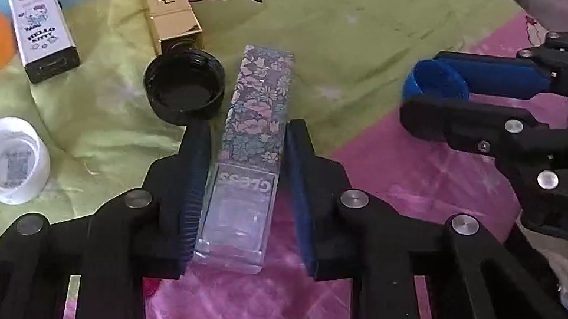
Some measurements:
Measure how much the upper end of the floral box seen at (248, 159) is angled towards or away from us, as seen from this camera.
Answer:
Away from us by 26°.
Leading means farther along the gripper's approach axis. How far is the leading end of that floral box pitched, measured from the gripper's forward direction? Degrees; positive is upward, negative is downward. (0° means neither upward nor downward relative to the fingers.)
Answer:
31
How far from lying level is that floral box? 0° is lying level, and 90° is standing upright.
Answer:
2°.
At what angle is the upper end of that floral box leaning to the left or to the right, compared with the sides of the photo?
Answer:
To the right by 11°.
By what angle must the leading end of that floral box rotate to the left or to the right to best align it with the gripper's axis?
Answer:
Turn it to the left by 12°.
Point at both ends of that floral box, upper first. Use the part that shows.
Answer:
(270, 48) and (225, 269)
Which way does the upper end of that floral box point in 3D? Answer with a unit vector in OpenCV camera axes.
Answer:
[0.12, -0.90, 0.42]
